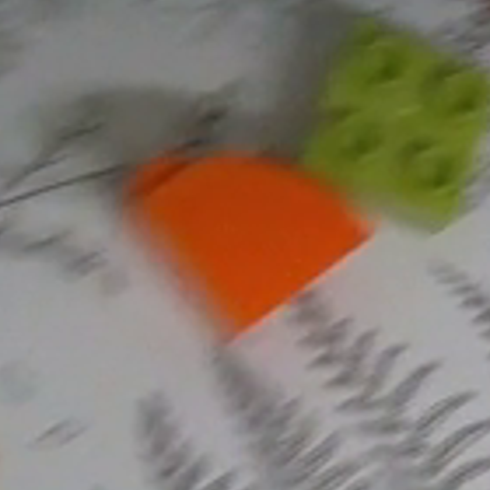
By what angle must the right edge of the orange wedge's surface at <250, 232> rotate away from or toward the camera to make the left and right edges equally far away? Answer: Turn it toward the camera by 8 deg.
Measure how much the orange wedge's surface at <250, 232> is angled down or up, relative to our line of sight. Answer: Up by 9 deg.
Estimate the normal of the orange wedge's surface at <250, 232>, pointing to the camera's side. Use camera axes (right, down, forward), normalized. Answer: [0.14, -0.15, -0.98]
